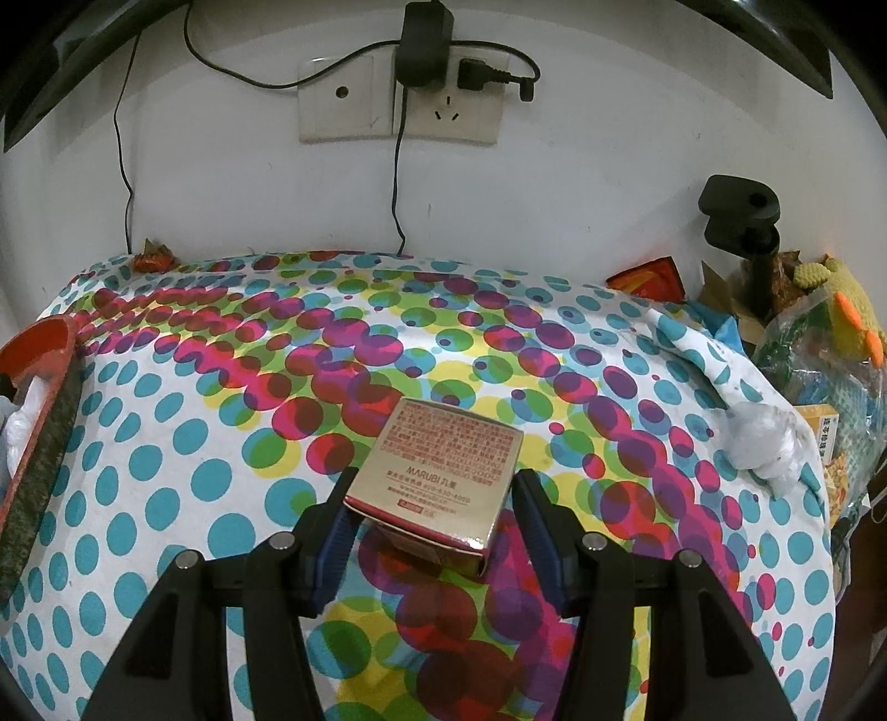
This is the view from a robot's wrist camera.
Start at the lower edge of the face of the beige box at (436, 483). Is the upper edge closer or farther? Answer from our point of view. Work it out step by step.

Normal (right, down, forward): (-0.05, -0.68, -0.73)
Result: farther

